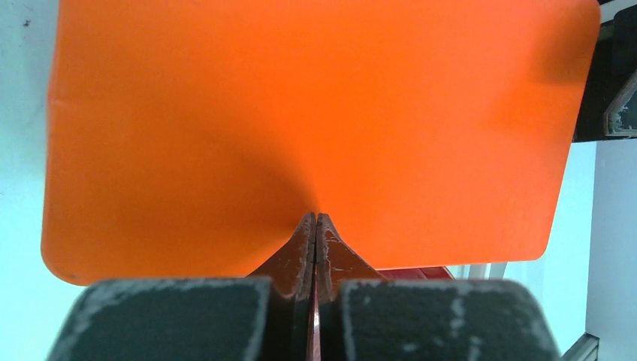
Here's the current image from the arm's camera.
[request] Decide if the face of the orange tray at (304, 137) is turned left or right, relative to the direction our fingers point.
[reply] right
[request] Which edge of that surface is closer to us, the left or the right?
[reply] left
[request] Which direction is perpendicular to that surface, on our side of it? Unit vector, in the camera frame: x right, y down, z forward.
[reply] [0.34, 0.19, -0.92]
